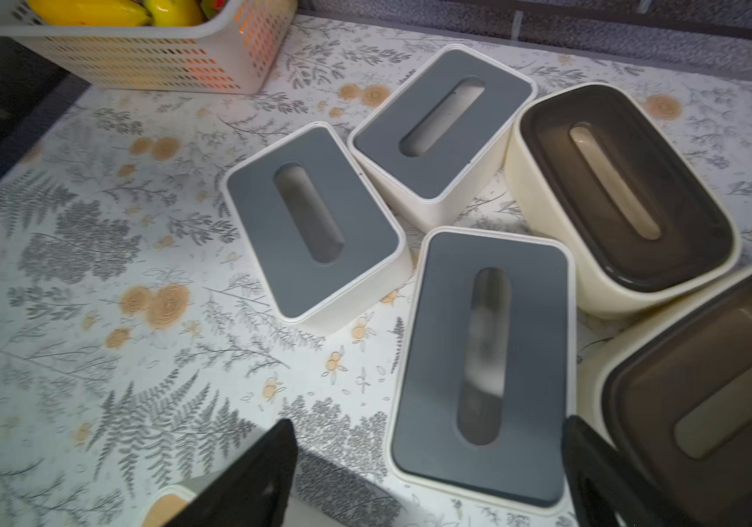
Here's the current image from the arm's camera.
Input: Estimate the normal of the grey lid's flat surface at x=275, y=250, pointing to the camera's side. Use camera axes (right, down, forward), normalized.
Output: x=-0.22, y=-0.40, z=-0.89
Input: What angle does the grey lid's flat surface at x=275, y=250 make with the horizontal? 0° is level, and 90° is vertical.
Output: 1°
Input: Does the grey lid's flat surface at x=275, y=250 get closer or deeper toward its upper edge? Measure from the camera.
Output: deeper
